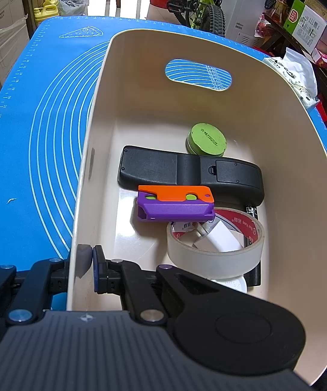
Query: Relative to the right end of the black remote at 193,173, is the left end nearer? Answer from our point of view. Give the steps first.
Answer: Ends: left 118,162; right 265,186
Axis, right to left (right, down, forward): [-0.99, -0.14, -0.08]
Result: Yep
